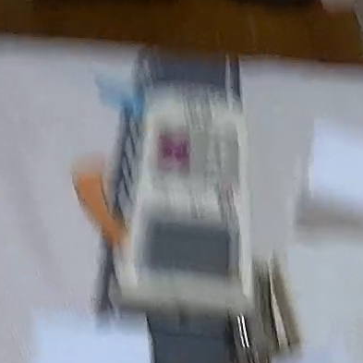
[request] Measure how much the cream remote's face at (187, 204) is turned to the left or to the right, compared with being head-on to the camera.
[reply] Right by 10°.
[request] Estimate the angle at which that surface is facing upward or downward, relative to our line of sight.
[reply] Up by 49°.
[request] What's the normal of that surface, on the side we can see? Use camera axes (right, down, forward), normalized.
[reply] (0.10, -0.77, -0.63)
